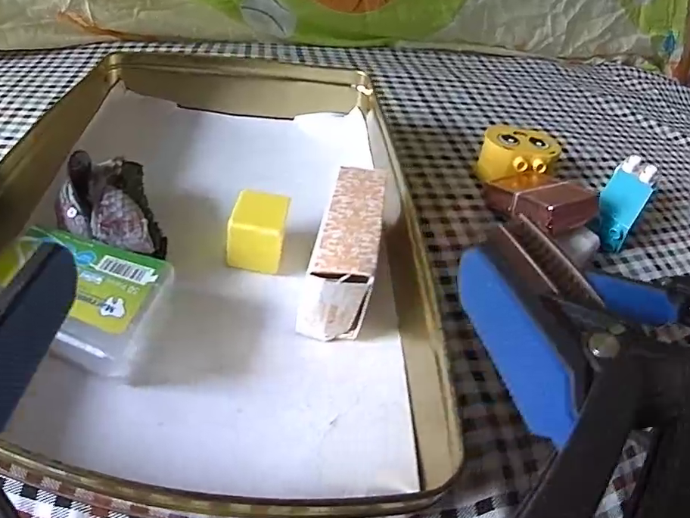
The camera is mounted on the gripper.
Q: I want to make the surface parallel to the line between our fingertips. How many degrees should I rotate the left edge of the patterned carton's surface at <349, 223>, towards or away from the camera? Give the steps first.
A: Normal (right, down, forward): x=0.09, y=-0.73, z=-0.68
Line between the fingertips: x=0.98, y=-0.02, z=0.18
Result: Turn it towards the camera by 1 deg
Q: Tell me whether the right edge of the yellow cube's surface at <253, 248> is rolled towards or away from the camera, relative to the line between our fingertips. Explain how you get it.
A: Normal (right, down, forward): x=-0.04, y=0.68, z=-0.74
Line between the fingertips: x=0.98, y=-0.02, z=0.18
Result: Towards the camera
